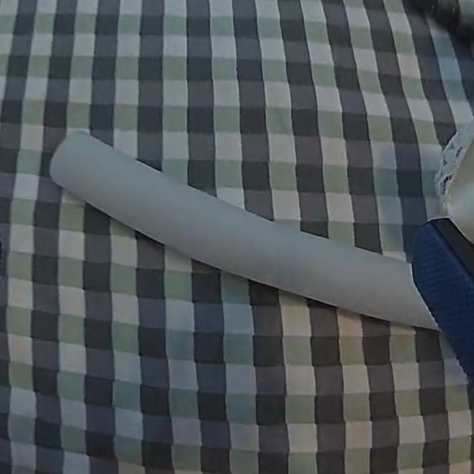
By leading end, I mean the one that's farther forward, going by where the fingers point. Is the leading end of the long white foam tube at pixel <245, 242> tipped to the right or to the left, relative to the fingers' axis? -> To the left
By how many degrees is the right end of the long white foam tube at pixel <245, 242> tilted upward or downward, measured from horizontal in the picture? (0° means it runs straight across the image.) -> 21° downward
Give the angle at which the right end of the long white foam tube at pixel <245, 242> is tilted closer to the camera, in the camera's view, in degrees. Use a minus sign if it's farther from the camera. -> 3
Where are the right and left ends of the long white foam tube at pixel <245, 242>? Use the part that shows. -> <442, 310> and <52, 157>
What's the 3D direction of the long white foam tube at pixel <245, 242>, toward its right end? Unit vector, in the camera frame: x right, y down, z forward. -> x=0.92, y=0.38, z=-0.06
